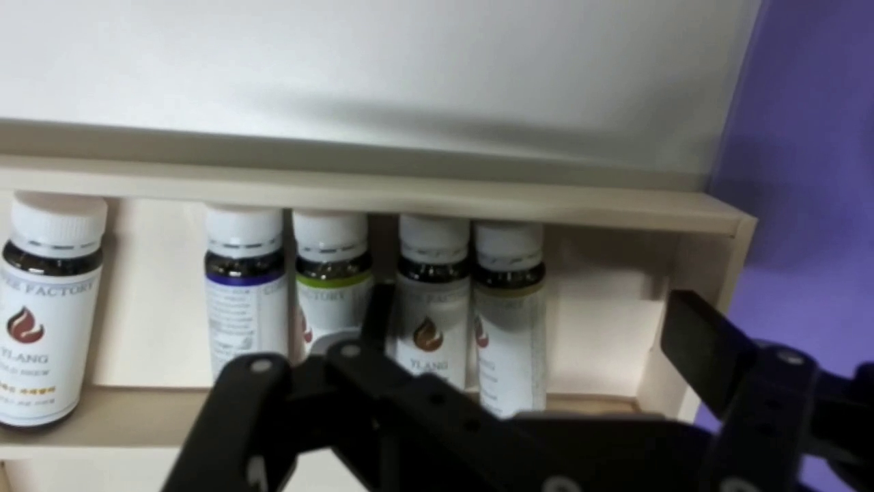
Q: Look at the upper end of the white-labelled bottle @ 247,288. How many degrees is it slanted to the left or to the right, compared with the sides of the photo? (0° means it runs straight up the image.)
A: to the left by 2 degrees
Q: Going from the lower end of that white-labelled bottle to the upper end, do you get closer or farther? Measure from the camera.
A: closer
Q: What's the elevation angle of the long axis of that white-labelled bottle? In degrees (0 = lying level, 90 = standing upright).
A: 3 degrees
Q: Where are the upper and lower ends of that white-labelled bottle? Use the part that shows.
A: 244,204 and 250,374
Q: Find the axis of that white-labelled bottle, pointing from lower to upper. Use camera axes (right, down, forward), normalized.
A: x=0.09, y=-0.95, z=-0.31
